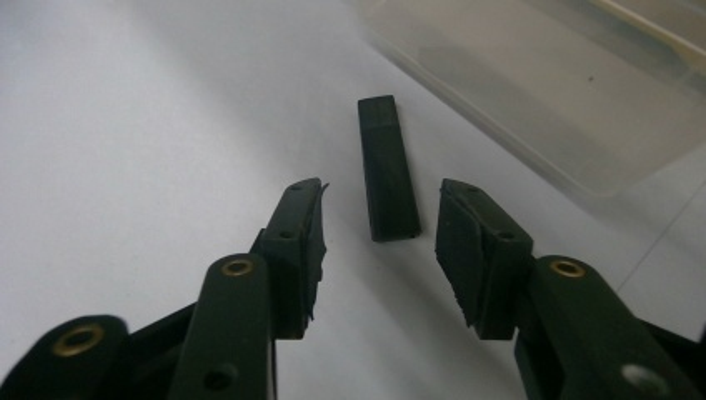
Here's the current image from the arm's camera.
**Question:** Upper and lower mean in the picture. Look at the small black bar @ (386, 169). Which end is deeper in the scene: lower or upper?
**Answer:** upper

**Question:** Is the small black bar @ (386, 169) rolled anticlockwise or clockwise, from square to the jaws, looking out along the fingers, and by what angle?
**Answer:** anticlockwise by 7°

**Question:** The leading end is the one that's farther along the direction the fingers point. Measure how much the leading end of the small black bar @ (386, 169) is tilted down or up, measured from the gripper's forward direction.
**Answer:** up by 50°

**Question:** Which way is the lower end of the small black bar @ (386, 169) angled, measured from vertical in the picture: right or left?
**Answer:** right

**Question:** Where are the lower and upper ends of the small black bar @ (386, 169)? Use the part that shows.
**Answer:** (396, 240) and (376, 97)

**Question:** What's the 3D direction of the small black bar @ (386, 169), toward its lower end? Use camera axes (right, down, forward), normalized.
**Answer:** (0.09, 0.93, -0.37)

